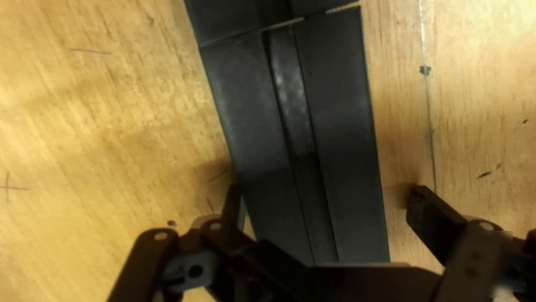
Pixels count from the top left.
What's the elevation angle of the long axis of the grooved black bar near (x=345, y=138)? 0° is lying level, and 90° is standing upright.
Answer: 1 degree.
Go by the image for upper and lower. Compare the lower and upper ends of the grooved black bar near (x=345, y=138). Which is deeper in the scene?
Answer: Lower.
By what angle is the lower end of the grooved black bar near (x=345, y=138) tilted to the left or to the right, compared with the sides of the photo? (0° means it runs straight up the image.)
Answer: Right by 9 degrees.
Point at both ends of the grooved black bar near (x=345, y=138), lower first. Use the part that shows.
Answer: (x=365, y=262) and (x=324, y=14)
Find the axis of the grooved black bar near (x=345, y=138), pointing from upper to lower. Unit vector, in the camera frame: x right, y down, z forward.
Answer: (0.24, 0.91, 0.34)
